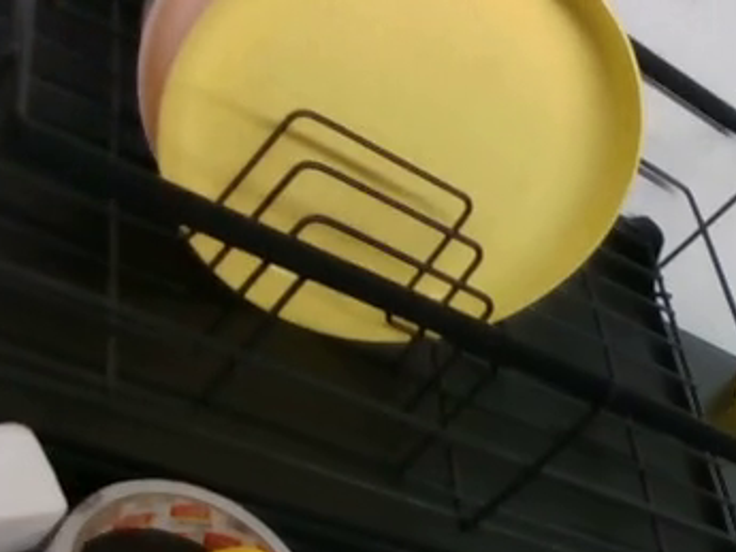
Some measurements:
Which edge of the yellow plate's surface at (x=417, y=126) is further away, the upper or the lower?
Lower

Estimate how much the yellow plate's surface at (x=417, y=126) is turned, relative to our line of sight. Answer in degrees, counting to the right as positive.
7

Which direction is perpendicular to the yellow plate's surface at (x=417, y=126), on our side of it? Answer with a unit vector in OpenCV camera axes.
[0.09, 0.55, -0.83]

